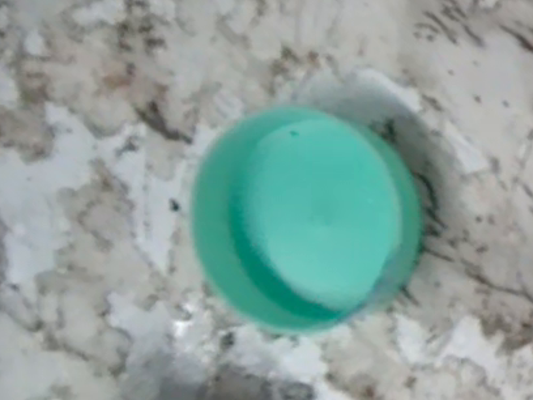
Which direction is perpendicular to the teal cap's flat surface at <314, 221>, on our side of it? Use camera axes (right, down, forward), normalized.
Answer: x=-0.53, y=0.03, z=-0.85
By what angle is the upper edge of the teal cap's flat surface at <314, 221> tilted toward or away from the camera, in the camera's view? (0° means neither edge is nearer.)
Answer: toward by 3 degrees
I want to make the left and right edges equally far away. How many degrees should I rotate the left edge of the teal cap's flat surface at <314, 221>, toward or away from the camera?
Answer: turn it toward the camera by 30 degrees
